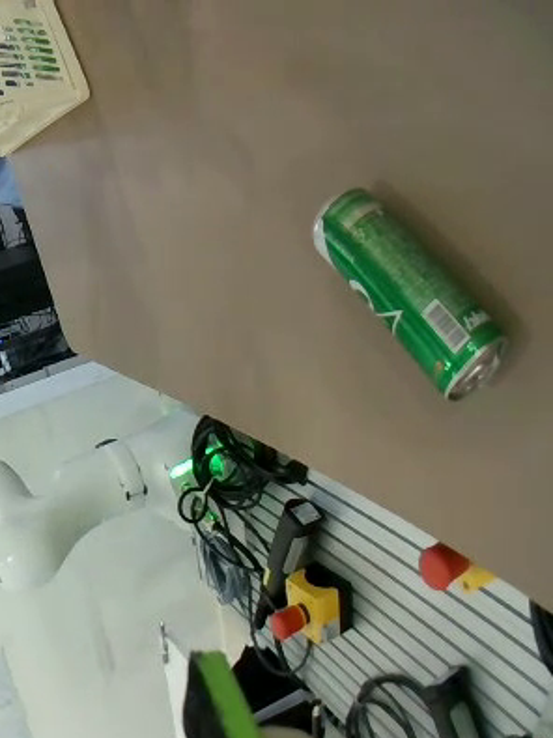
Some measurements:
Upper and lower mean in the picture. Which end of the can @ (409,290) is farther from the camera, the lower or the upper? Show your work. Ends: lower (485,383); upper (325,204)
Axis, upper to lower (right, down, forward): (0.55, 0.72, -0.42)
Result: the upper end
